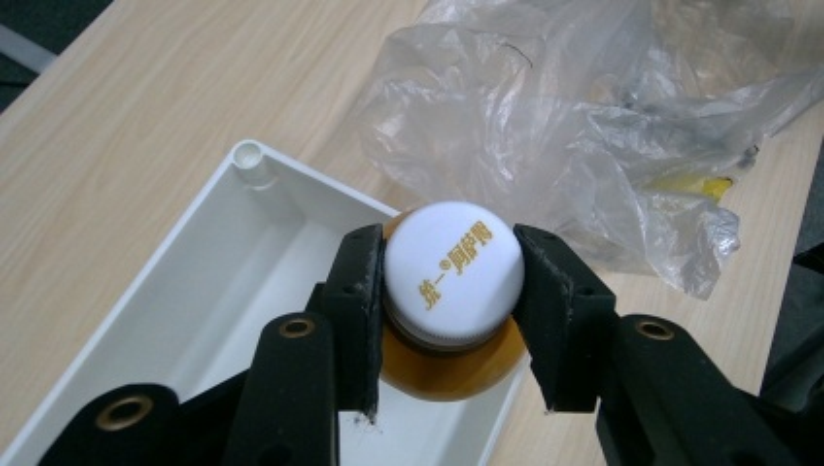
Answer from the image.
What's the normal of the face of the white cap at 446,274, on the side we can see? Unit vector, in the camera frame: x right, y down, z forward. [0.02, -0.33, -0.94]
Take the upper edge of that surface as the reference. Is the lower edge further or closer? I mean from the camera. closer
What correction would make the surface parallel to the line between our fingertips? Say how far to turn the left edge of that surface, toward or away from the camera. turn it away from the camera by 1°
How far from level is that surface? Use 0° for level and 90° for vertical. 1°
